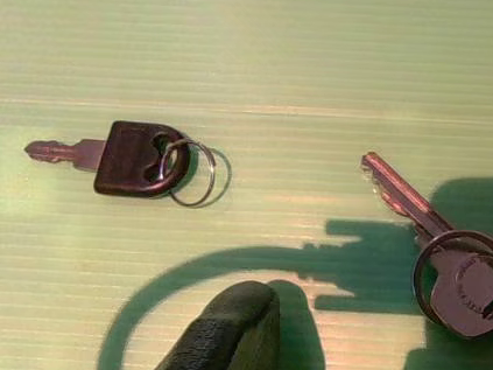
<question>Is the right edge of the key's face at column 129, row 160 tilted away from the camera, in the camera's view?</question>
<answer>nope</answer>
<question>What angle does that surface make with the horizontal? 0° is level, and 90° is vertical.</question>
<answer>4 degrees</answer>
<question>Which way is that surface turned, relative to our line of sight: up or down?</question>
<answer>up</answer>
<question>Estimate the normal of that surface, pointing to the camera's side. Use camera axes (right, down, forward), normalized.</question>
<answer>(-0.20, -0.39, -0.90)</answer>
